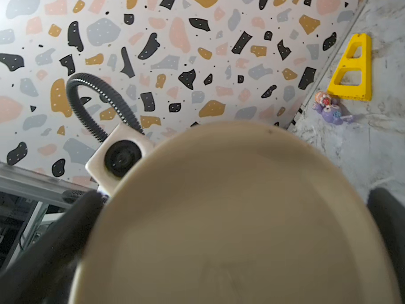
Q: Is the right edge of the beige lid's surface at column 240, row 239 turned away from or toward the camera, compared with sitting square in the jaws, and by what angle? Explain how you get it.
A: Normal (right, down, forward): [-0.10, -0.05, -0.99]
Line between the fingertips: [0.99, 0.03, -0.11]
Result: 0°
